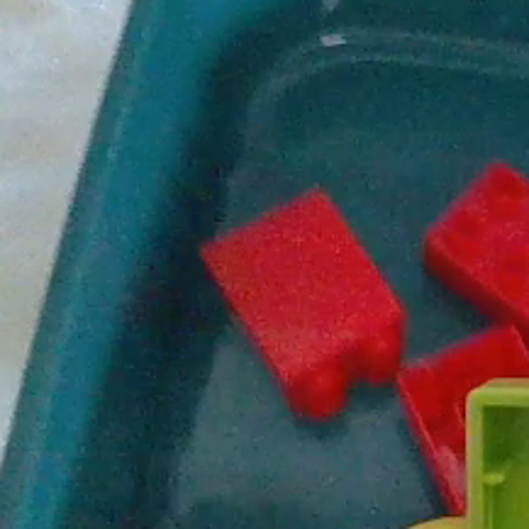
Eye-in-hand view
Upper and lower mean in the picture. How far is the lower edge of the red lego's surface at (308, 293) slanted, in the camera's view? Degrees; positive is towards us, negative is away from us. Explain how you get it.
Normal (right, down, forward): x=-0.09, y=-0.37, z=-0.93
Result: 20

